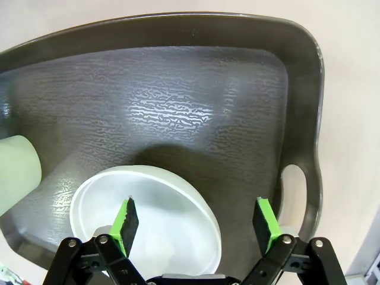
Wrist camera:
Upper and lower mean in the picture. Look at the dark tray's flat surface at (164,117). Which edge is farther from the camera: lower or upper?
The lower edge
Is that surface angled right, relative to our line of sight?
Nope
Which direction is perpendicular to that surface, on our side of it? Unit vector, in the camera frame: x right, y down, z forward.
(-0.13, 0.25, -0.96)
